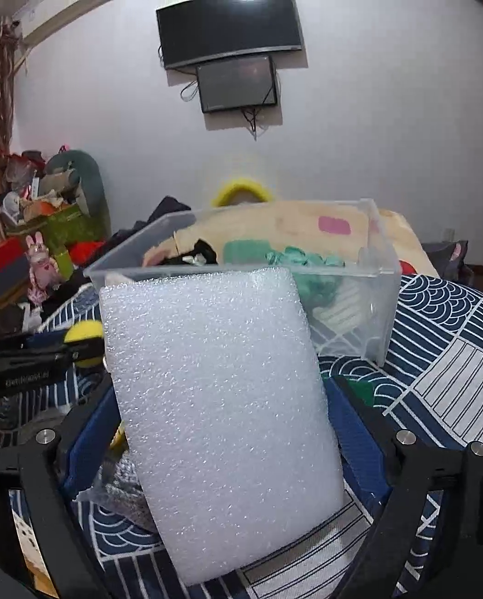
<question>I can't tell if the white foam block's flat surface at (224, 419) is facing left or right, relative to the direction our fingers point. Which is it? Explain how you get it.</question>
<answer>Normal (right, down, forward): (0.28, -0.39, -0.88)
Fingers: (-0.06, -0.23, 0.97)
Result: Right.</answer>
